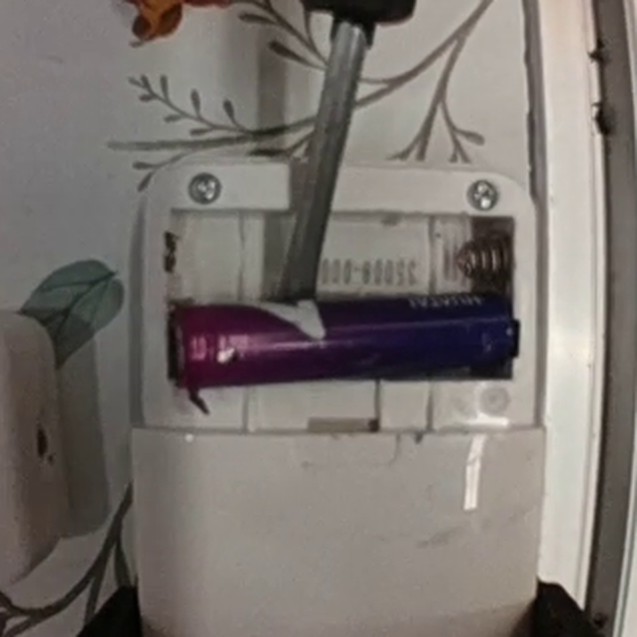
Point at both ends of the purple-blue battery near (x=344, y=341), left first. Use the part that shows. (x=169, y=347) and (x=518, y=331)
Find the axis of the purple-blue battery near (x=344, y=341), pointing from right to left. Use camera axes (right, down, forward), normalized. x=-0.99, y=0.04, z=-0.09
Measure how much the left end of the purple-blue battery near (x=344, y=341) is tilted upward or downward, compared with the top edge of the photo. downward by 3 deg
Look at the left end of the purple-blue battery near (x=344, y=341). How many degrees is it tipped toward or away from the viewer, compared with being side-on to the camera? toward the viewer by 8 deg
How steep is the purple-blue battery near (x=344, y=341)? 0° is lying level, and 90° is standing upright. 2 deg
